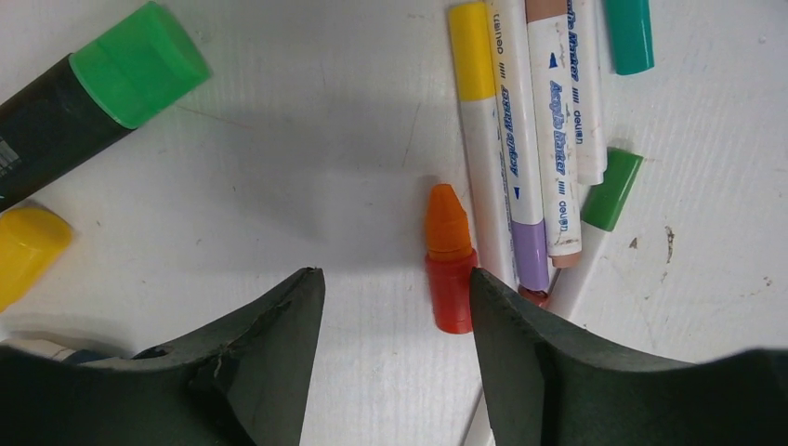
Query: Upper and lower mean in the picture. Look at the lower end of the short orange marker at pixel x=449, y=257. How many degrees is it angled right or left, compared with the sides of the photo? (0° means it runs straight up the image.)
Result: Right by 2°.
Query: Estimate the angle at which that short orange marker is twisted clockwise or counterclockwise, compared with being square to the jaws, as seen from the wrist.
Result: Counterclockwise by 5°.
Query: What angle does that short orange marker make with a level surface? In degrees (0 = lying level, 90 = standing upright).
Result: 5°.
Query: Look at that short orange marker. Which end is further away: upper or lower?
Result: The lower end.
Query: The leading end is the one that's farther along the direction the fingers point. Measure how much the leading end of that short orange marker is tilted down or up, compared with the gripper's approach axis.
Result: Up by 55°.
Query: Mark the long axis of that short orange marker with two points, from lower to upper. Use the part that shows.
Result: x=451, y=333 and x=446, y=183
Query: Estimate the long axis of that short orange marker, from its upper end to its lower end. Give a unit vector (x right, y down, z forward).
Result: x=0.07, y=0.96, z=0.26
